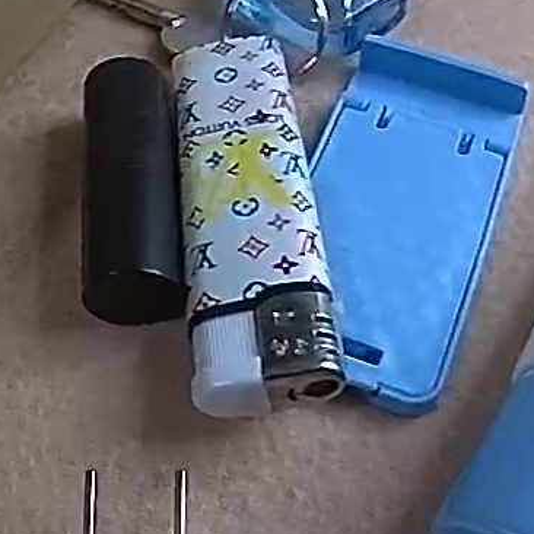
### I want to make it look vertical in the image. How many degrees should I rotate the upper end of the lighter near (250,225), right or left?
Turn it right by 6 degrees

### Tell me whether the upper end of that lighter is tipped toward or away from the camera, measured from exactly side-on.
Away

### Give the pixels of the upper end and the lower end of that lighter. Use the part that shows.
(228,36) and (267,416)

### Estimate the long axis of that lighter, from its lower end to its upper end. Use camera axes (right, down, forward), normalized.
(-0.08, -0.78, 0.62)

